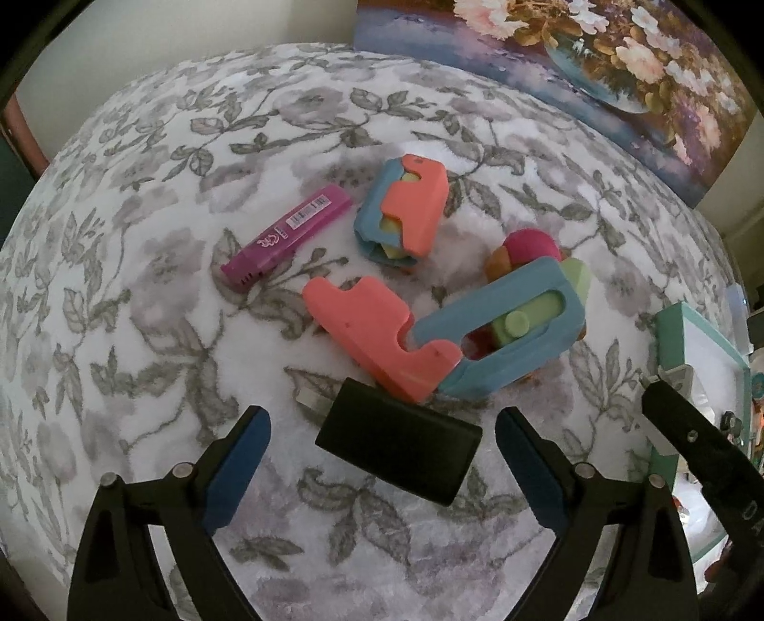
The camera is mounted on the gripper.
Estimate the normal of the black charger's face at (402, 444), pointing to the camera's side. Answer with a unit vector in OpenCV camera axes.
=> x=-0.02, y=-0.34, z=-0.94
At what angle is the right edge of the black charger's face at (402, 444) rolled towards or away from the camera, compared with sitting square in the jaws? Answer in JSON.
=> {"direction": "towards", "degrees": 2}
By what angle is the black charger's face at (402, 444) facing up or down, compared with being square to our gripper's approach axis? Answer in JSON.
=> {"direction": "up", "degrees": 32}
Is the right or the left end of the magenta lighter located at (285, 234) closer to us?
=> The left end.
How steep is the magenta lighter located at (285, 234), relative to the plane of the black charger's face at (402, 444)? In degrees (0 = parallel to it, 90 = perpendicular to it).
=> 5°.
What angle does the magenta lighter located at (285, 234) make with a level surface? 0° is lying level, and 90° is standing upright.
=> 1°.
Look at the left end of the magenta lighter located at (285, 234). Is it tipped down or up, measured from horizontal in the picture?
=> Down.
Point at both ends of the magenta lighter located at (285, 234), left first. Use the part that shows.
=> (230, 283) and (344, 190)
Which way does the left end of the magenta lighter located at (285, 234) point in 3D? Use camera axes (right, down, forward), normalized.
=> x=-0.66, y=0.68, z=-0.32
